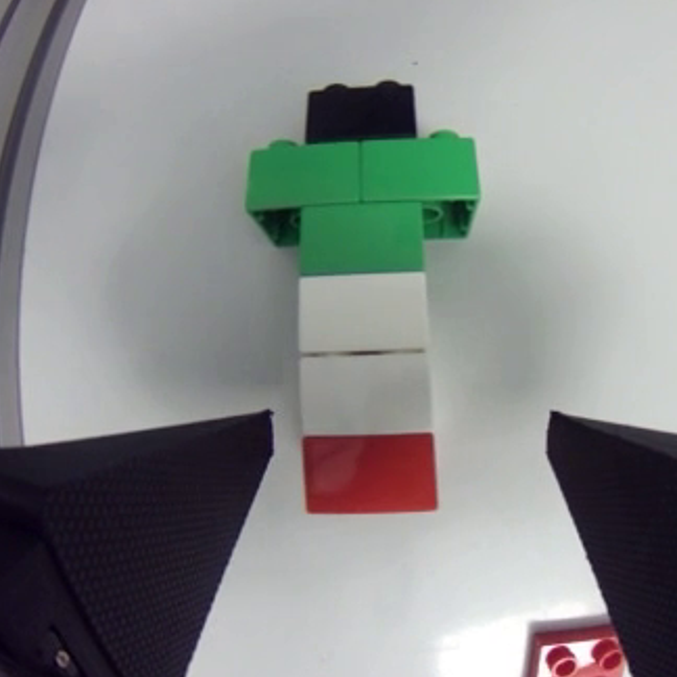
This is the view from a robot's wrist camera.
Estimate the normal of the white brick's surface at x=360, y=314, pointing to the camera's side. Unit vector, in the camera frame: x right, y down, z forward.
(-0.15, -0.15, -0.98)
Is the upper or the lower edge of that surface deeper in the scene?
upper
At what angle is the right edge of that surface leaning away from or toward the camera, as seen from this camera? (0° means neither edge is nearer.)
toward by 6°
